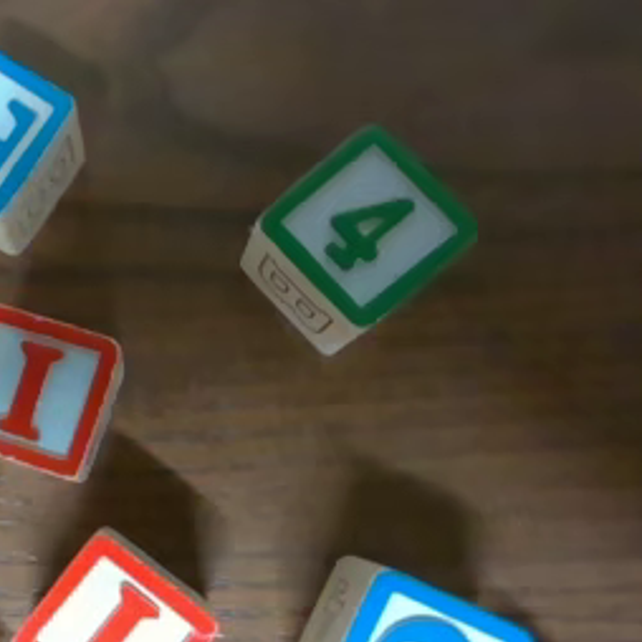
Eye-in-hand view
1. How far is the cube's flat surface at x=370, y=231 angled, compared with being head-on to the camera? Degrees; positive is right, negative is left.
14
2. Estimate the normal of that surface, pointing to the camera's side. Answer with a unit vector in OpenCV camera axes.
(0.19, -0.19, -0.96)
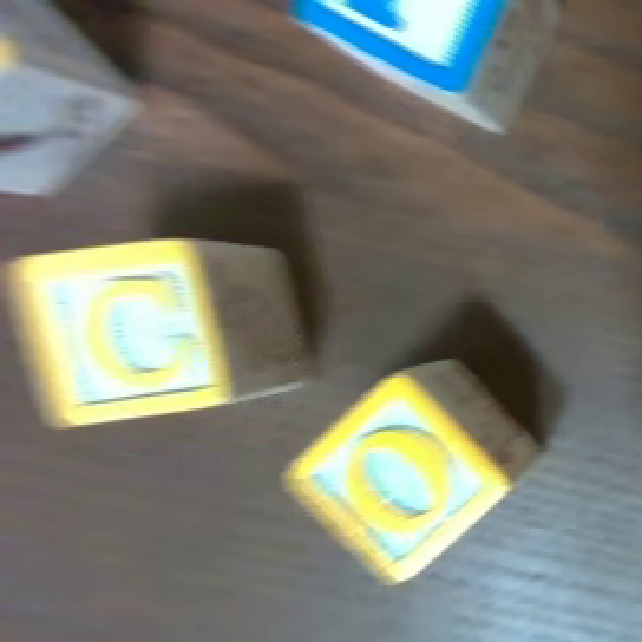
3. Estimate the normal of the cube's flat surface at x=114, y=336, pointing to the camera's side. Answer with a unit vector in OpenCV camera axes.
(-0.44, 0.04, -0.90)
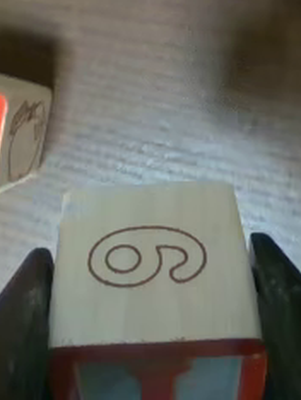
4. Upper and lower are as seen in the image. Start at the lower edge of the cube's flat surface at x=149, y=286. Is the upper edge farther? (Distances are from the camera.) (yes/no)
Yes.
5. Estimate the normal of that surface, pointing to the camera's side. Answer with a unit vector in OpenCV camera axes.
(-0.05, -0.70, -0.71)
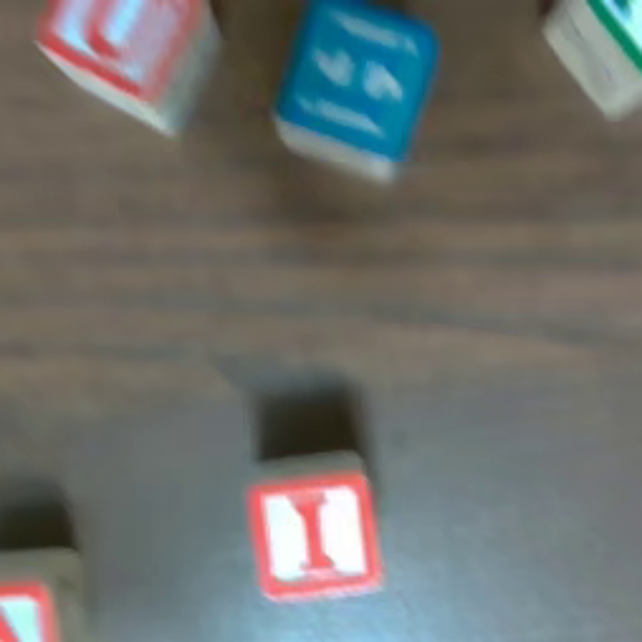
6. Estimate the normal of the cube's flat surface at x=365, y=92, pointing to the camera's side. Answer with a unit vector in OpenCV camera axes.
(-0.01, 0.01, -1.00)
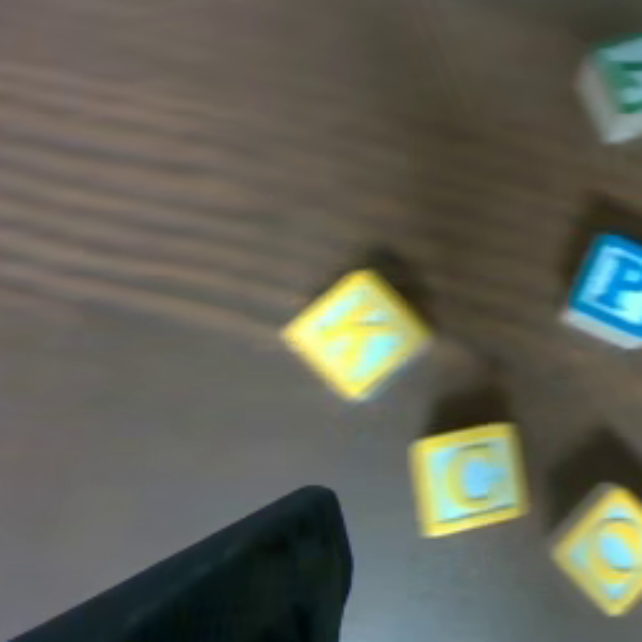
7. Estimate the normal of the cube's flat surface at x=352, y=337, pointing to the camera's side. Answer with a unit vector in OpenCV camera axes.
(-0.16, -0.13, -0.98)
